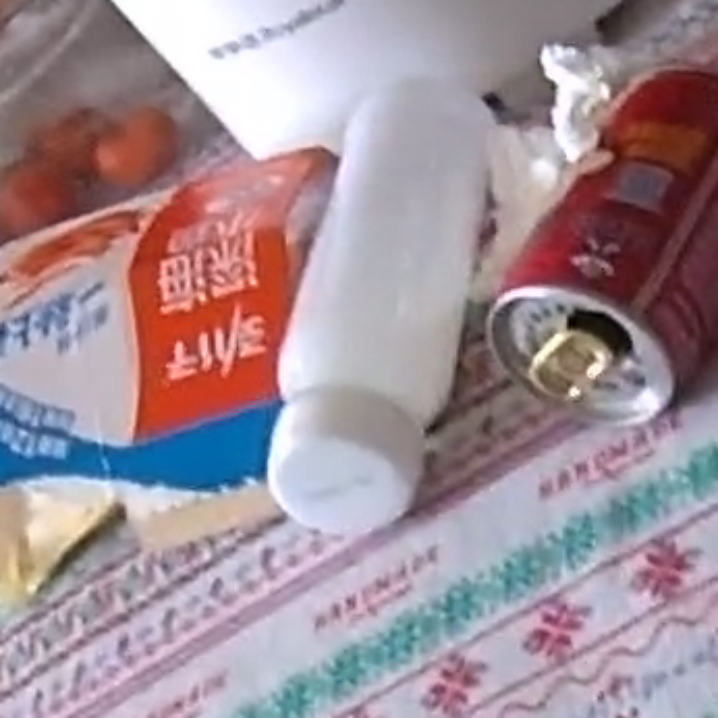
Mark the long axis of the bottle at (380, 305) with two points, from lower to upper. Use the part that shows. (334, 535) and (434, 78)
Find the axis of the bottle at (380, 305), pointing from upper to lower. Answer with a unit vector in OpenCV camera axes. [-0.14, 0.69, -0.71]
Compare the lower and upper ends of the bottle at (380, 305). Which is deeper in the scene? The upper end.
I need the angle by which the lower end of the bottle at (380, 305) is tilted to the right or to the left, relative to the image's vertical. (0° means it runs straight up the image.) To the left by 12 degrees.
